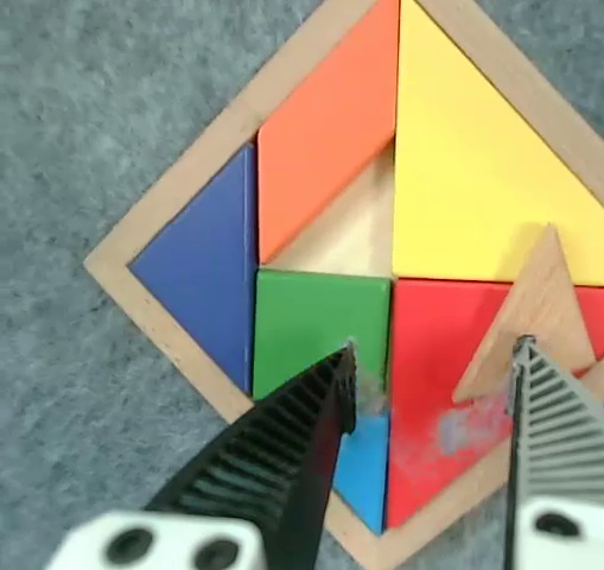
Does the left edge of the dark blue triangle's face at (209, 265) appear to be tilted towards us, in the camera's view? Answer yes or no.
No
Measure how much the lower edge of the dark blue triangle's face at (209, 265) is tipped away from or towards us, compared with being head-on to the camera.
Away by 7°
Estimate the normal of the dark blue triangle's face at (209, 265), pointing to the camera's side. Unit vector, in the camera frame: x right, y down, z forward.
(-0.30, 0.14, -0.95)
